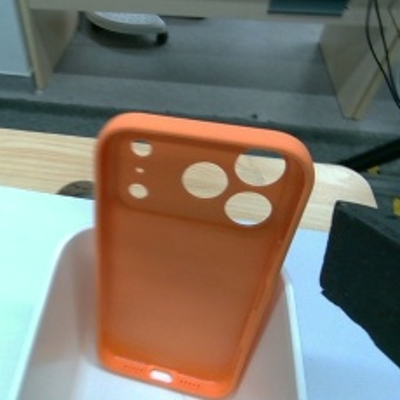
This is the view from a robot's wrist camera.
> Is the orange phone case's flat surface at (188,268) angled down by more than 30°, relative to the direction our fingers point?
Nope.
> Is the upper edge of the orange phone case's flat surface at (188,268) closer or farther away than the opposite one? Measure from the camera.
Closer.
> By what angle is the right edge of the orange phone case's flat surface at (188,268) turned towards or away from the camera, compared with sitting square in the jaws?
17° towards.
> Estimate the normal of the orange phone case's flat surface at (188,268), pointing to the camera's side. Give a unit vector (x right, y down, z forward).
x=-0.10, y=0.55, z=-0.83
